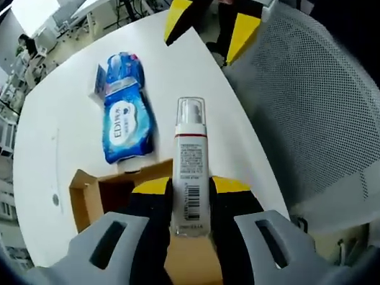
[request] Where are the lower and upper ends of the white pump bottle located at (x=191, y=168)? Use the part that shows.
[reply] (x=192, y=237) and (x=190, y=97)
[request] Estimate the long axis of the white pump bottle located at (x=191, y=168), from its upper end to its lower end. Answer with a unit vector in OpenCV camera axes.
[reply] [0.01, 0.93, -0.37]
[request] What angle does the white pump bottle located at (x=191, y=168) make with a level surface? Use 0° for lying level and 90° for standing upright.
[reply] 6 deg
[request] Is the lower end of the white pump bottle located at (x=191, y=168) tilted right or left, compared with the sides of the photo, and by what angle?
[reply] 1 deg right
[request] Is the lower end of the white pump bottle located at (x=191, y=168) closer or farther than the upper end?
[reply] Closer
